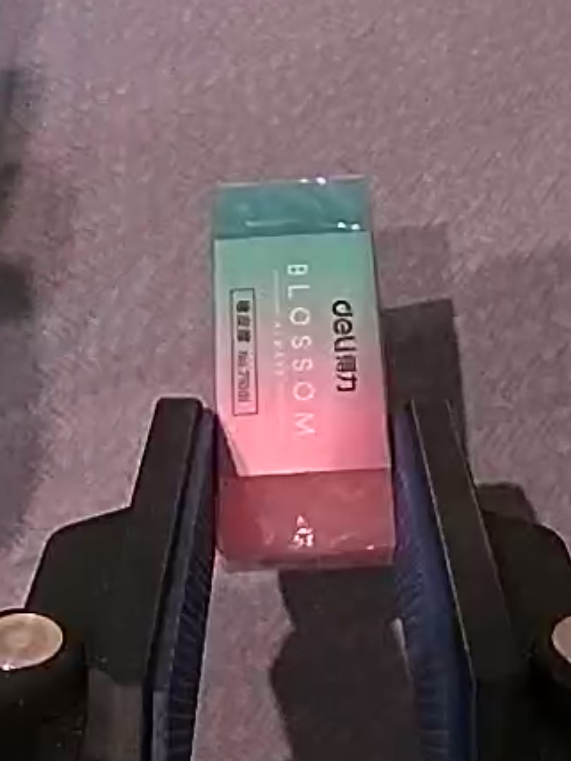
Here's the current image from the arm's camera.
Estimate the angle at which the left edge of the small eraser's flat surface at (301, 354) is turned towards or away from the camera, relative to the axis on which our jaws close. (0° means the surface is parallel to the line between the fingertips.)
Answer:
Away by 4°.
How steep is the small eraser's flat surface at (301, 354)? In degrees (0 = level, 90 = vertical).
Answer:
14°.
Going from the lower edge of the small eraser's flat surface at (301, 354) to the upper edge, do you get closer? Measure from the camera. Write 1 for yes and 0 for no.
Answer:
0
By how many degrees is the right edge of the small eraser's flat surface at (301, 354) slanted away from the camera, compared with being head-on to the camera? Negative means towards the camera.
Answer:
-4
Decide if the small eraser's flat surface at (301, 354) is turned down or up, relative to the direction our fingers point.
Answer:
Up.
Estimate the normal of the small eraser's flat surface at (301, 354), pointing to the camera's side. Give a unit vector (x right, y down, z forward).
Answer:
(-0.08, -0.30, -0.95)
